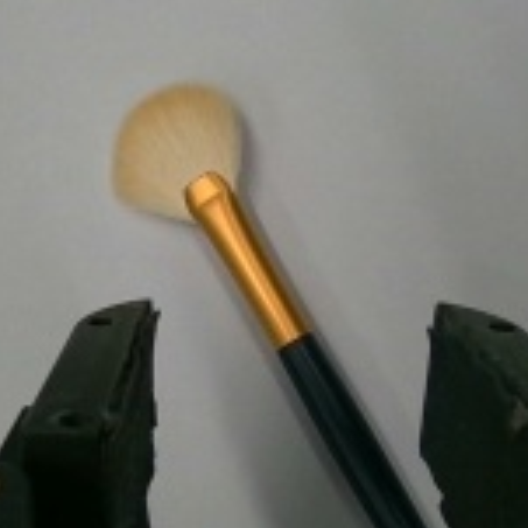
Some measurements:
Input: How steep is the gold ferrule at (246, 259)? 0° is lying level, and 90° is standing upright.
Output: 2 deg
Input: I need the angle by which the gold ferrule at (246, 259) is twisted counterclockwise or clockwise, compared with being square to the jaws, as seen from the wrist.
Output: counterclockwise by 33 deg
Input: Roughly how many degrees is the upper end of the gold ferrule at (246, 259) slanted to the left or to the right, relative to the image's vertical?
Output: to the left by 30 deg
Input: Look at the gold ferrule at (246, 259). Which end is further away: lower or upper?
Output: the upper end
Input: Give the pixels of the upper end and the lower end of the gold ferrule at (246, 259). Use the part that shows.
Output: (198, 178) and (293, 339)
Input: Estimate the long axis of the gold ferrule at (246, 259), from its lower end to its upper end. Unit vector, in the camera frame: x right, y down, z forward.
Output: (-0.50, -0.84, 0.21)
